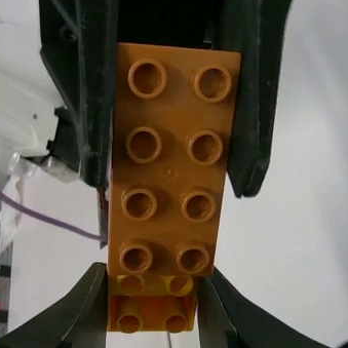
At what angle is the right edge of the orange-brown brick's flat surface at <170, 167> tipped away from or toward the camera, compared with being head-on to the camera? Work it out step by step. Normal (right, down, forward): x=0.13, y=0.31, z=-0.94
Result: 7 degrees away from the camera.
